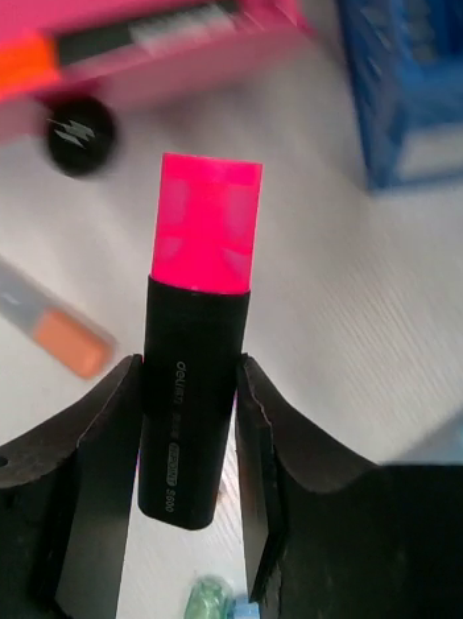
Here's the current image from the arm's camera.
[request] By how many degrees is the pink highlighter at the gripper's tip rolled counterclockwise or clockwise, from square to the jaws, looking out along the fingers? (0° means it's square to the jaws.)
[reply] Clockwise by 7 degrees.
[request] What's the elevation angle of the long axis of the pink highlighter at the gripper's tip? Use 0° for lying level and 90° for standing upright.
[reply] 16 degrees.
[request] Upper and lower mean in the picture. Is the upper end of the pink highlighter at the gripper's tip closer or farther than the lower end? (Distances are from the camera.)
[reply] Closer.
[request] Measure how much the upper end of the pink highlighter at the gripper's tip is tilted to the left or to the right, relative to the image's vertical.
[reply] To the right by 6 degrees.
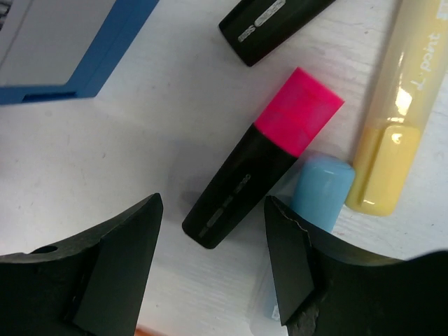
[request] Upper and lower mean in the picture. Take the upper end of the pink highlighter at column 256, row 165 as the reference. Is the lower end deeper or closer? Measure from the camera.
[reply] Deeper.
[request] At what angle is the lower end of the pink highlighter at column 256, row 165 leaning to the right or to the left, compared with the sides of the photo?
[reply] To the left by 40 degrees.
